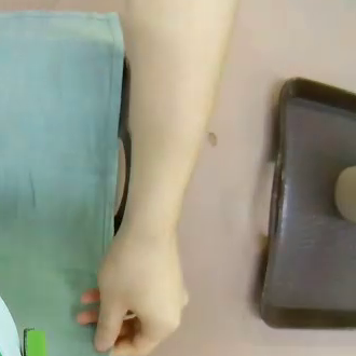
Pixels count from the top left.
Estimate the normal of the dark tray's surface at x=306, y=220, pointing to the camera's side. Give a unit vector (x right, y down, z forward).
(0.12, 0.02, -0.99)
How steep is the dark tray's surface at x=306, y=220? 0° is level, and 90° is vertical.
0 degrees
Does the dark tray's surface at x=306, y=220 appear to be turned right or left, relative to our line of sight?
right
